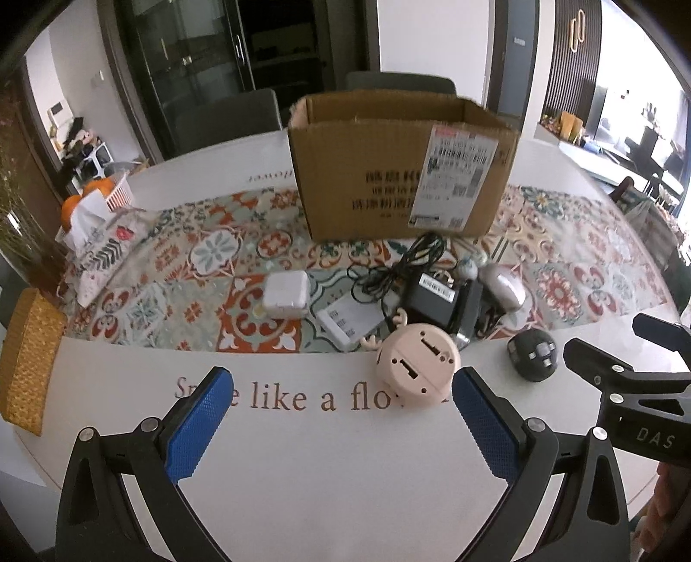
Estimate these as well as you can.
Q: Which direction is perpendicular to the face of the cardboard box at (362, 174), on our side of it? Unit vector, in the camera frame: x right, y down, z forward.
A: (0.01, 0.80, -0.61)
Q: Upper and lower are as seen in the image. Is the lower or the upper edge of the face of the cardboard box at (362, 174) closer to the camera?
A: the upper edge
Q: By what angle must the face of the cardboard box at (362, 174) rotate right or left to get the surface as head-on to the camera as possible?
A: turn it left by 4 degrees
